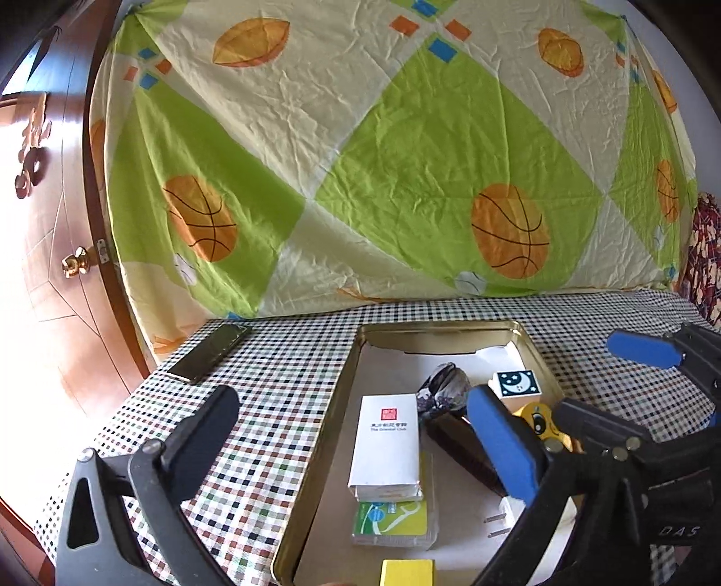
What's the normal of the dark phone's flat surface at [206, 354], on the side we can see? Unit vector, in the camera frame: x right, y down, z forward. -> (-0.09, -0.92, -0.39)
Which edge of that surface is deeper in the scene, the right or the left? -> The left edge.
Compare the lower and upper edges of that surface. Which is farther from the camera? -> The upper edge.
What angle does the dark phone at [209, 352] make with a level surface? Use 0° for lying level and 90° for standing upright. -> 1 degree.
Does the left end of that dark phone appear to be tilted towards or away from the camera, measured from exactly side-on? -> Towards the camera.
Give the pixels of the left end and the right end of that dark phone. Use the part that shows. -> [173, 383] and [245, 321]
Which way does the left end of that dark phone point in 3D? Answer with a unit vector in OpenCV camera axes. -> (-0.30, 0.40, -0.86)
